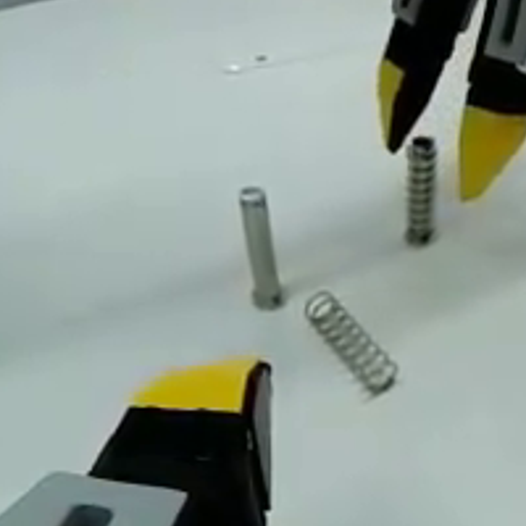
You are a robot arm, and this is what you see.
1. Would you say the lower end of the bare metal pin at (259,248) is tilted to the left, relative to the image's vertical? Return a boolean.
False
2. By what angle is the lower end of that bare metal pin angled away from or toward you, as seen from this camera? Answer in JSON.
{"direction": "away", "degrees": 38}
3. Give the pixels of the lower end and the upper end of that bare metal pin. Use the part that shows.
(270,309) and (251,187)
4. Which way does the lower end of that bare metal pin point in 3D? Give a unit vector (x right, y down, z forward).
[0.12, 0.77, 0.63]
